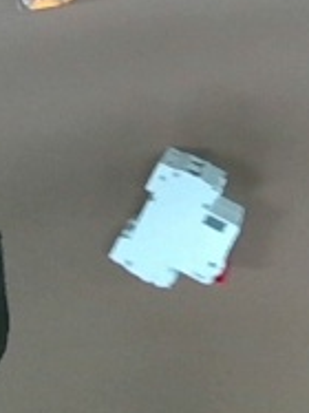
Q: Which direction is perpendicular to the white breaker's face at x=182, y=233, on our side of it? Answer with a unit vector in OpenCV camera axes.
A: [-0.17, 0.34, -0.92]
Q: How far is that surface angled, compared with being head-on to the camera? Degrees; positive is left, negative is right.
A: 8
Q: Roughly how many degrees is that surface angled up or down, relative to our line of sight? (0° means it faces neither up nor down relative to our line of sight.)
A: 22 deg down
